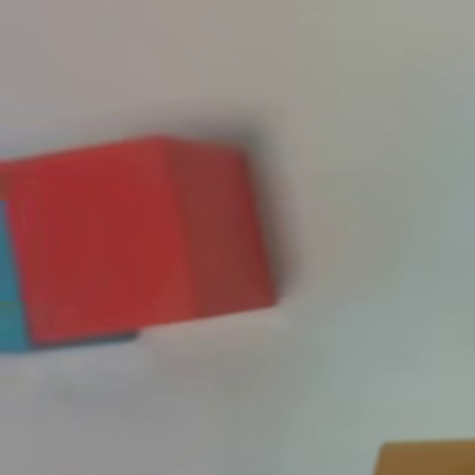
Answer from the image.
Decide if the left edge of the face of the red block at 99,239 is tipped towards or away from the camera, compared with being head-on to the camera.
away

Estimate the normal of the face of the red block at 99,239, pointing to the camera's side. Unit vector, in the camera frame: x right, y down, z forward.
x=-0.43, y=-0.01, z=-0.90

